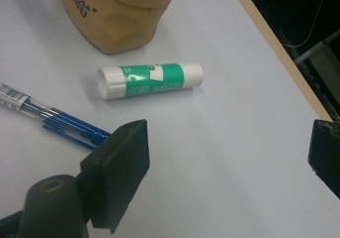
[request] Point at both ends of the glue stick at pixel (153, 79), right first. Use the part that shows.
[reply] (203, 73) and (98, 84)
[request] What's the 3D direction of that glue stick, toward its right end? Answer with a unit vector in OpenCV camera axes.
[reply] [0.84, -0.21, 0.51]
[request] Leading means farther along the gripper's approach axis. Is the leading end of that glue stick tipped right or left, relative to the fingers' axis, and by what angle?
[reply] 47° right
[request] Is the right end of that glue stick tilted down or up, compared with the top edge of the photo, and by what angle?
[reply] 6° up
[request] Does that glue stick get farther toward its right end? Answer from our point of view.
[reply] yep
